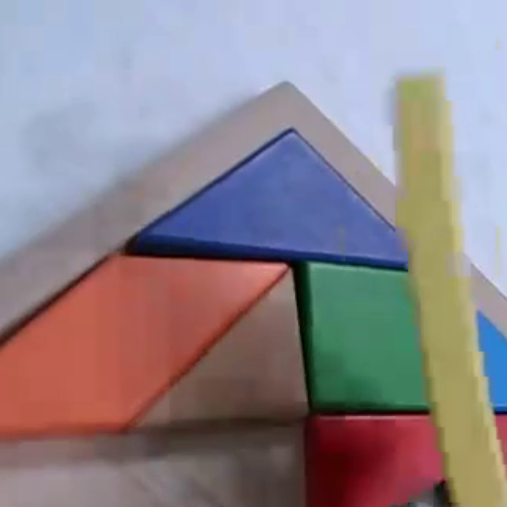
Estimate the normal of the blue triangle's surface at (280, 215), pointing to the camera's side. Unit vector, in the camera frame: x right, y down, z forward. x=0.21, y=-0.42, z=-0.88
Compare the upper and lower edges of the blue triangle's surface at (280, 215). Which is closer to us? the lower edge
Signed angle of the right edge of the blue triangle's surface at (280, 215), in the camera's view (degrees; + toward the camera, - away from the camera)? -16
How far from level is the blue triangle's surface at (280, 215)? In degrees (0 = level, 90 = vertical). 2 degrees
